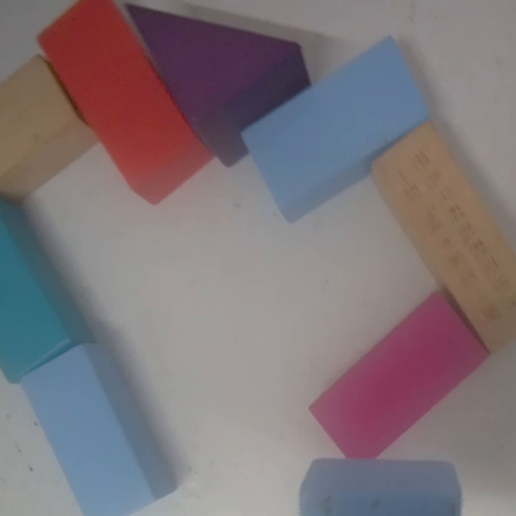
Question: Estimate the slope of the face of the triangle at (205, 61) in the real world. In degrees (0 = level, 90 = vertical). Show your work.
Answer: Normal (right, down, forward): x=-0.19, y=-0.18, z=-0.97
Up: x=-0.22, y=-0.22, z=-0.95
Result: 3 degrees

